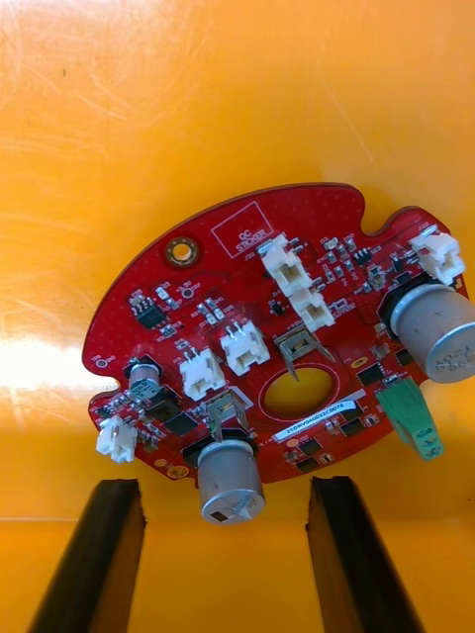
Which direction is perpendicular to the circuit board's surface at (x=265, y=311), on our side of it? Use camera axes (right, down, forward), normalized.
[0.14, 0.58, -0.80]
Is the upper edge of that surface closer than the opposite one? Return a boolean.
true
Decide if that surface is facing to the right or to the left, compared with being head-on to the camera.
right
